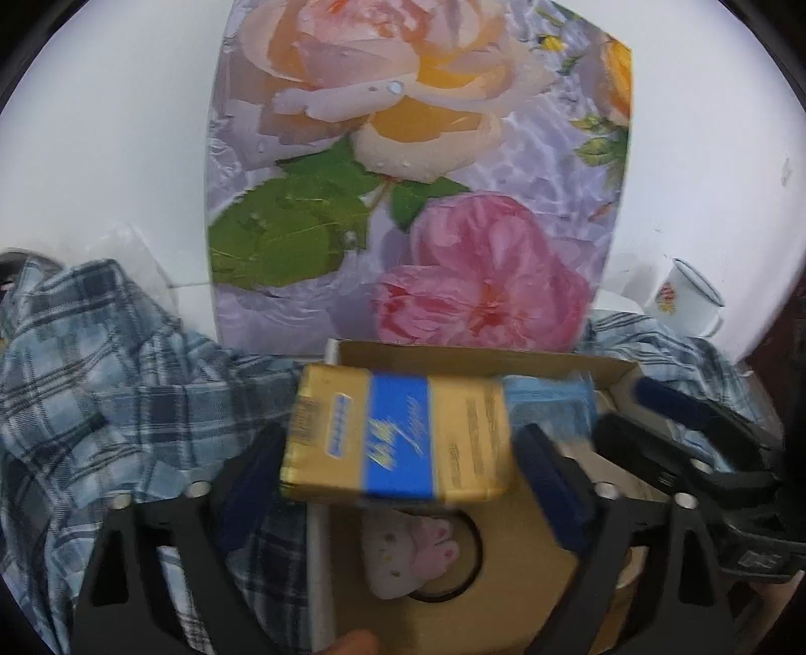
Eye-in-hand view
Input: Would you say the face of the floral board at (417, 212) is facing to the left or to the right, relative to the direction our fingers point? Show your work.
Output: Normal (right, down, forward): x=0.17, y=0.47, z=-0.87
Fingers: x=-0.01, y=-0.23, z=0.97
Result: right
